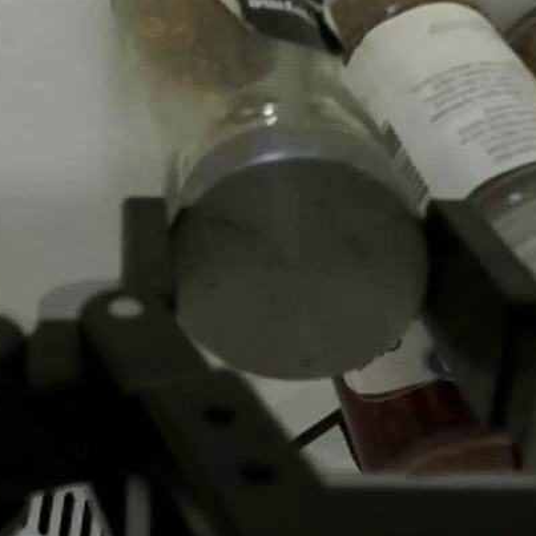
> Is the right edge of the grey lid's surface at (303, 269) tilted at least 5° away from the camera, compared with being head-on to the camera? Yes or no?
yes
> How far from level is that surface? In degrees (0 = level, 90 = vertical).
21°
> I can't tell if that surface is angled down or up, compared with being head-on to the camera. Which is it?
down
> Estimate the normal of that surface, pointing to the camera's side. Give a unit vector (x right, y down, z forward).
x=0.18, y=0.43, z=-0.88
